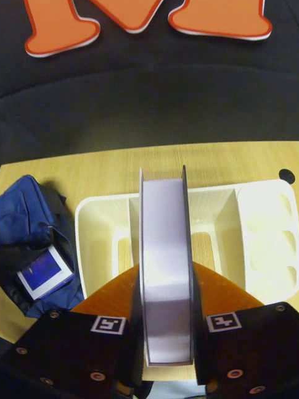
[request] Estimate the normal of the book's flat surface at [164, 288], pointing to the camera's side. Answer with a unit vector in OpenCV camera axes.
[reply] [-0.06, -0.37, -0.93]
